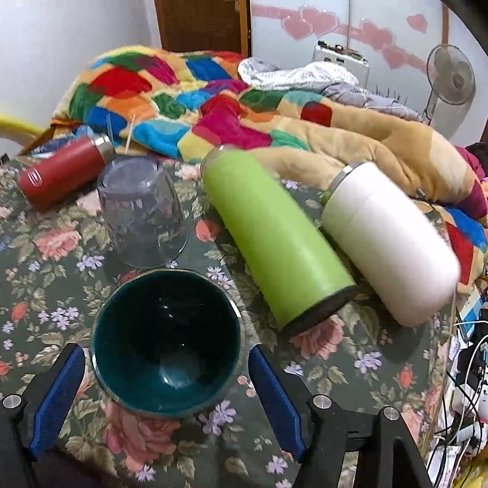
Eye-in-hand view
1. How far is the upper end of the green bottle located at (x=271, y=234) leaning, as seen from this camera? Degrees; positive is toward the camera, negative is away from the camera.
-35
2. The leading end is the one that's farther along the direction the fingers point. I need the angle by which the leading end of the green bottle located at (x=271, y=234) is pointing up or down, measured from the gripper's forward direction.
42° up
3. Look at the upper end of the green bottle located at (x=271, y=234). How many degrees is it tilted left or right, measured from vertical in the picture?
35° left
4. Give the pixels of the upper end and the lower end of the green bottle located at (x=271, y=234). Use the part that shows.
(x=209, y=154) and (x=324, y=320)
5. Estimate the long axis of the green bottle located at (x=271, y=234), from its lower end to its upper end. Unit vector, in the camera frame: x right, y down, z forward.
(-0.45, -0.73, 0.52)
